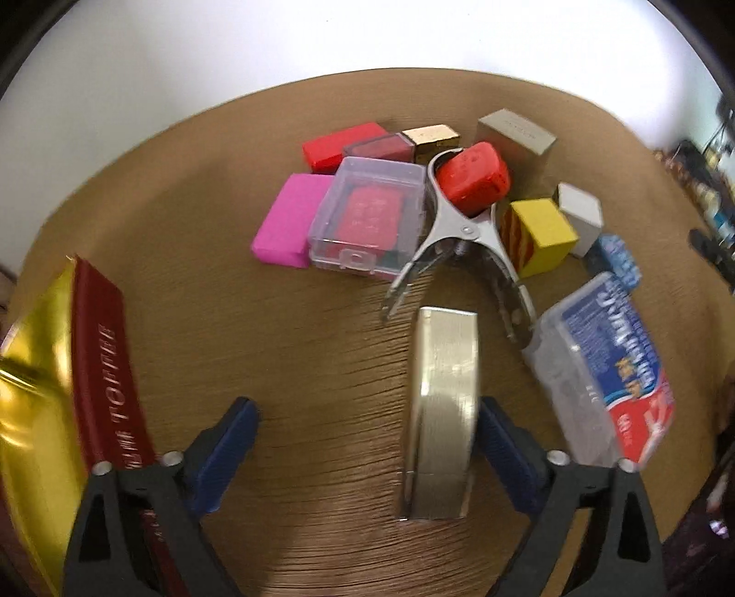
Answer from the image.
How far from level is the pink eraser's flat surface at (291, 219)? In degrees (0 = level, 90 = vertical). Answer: 2 degrees
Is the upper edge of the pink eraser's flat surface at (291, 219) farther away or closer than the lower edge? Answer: Farther away
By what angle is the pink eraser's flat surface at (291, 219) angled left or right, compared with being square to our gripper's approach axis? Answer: Left by 4 degrees
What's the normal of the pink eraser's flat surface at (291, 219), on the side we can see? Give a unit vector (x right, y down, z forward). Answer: x=-0.03, y=-0.40, z=-0.91
